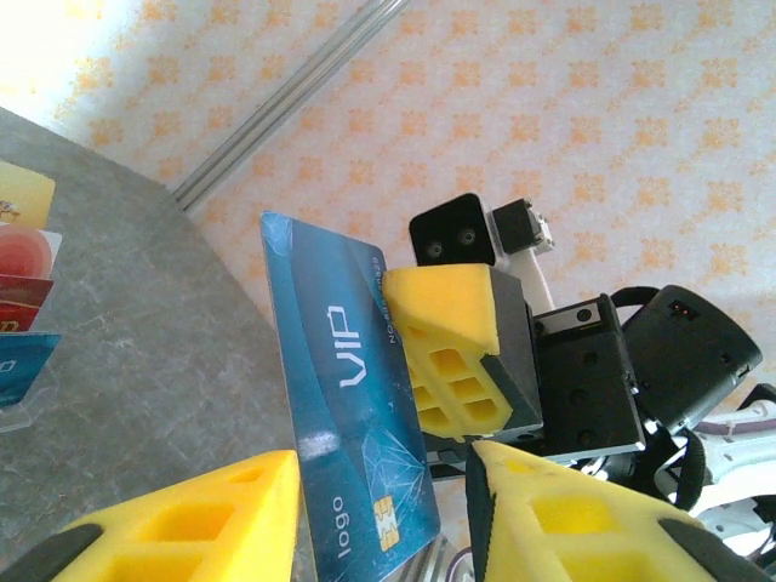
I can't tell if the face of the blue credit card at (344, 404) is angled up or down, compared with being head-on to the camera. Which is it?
Up.
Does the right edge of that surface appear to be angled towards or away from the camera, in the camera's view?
Away from the camera.
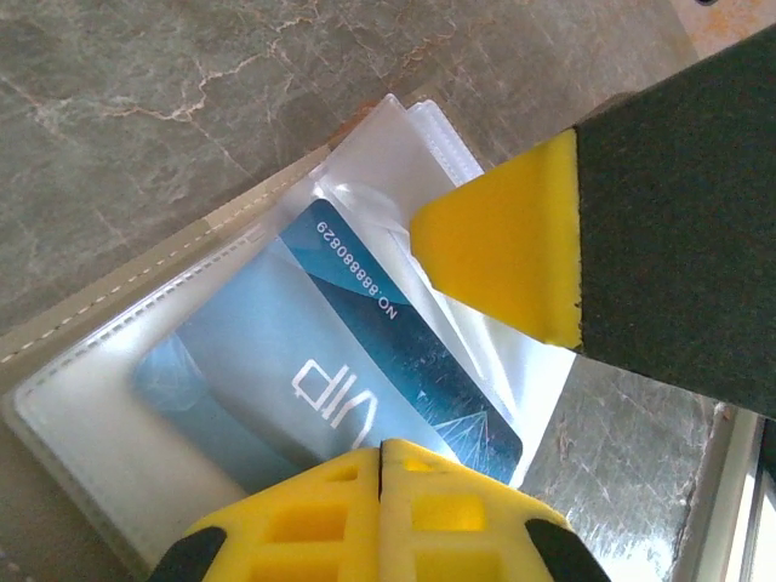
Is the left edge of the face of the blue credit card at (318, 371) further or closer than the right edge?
Closer.
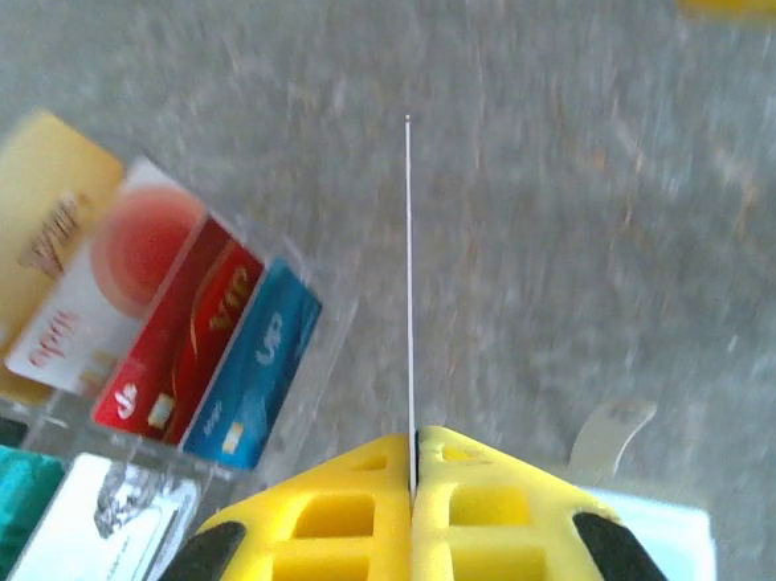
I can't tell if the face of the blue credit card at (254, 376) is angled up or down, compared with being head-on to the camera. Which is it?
Down.
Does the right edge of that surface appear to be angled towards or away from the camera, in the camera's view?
Away from the camera.
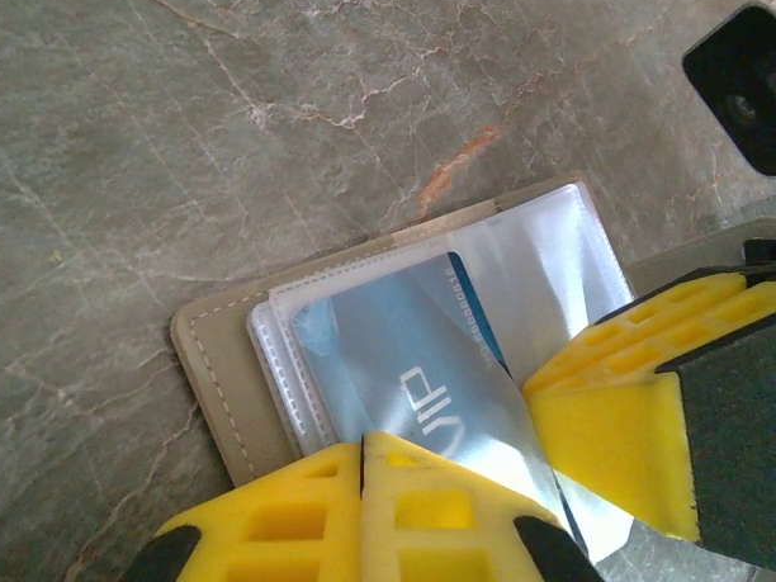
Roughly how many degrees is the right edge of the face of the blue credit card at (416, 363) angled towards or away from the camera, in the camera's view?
37 degrees away from the camera.
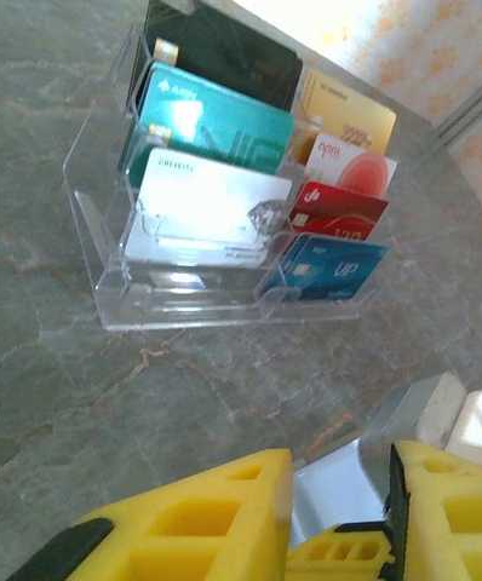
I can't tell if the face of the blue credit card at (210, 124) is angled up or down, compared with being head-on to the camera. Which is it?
Down.
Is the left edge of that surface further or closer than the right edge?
Closer.
